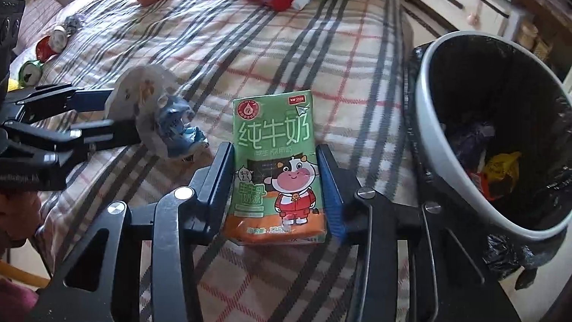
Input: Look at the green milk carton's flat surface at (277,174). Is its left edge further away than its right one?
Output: Yes
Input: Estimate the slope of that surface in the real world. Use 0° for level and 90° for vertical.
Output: 1 deg
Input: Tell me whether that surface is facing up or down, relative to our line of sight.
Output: Up
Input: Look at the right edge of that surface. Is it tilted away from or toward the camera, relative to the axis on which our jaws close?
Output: Toward
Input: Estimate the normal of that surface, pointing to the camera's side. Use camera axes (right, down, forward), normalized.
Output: [-0.14, -0.41, -0.90]
